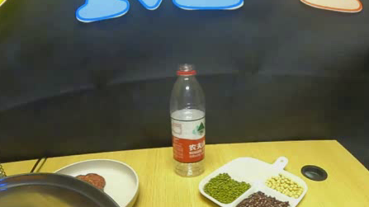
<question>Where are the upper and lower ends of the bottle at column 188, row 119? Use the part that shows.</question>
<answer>column 187, row 63 and column 187, row 176</answer>
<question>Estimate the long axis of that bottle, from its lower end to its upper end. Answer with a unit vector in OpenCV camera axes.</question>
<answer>[0.00, -0.99, -0.12]</answer>
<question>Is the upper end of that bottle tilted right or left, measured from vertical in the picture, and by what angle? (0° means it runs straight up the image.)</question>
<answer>0 degrees</answer>
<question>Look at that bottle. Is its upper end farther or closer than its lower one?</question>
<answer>Closer</answer>
